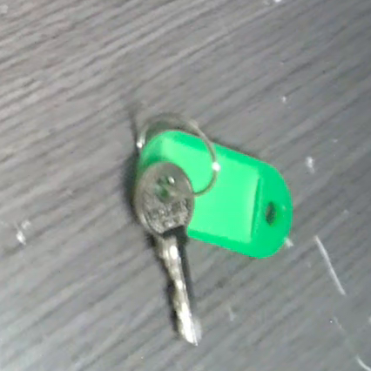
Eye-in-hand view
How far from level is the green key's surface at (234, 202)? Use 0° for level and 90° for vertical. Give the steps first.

Normal (right, down, forward): (0.78, 0.12, -0.62)
Up: (0.79, 0.04, -0.61)
Result: 5°

